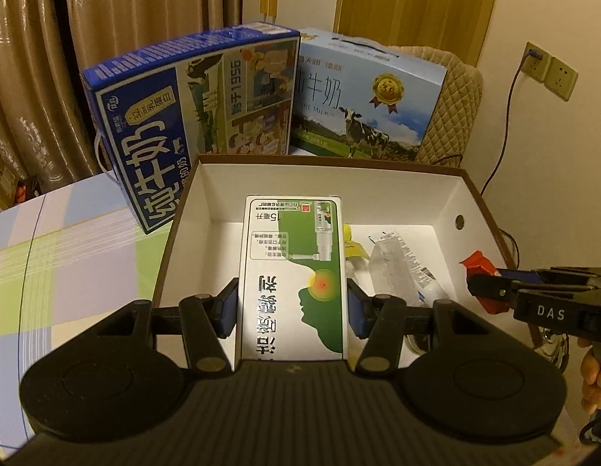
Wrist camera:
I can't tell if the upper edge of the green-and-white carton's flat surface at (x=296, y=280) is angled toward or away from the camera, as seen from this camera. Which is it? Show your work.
Normal (right, down, forward): [0.04, -0.41, -0.91]
Result: Away from the camera.
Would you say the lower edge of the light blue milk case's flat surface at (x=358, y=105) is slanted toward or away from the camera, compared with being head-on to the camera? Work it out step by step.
Normal (right, down, forward): [-0.50, 0.65, -0.57]
Result: Away from the camera.
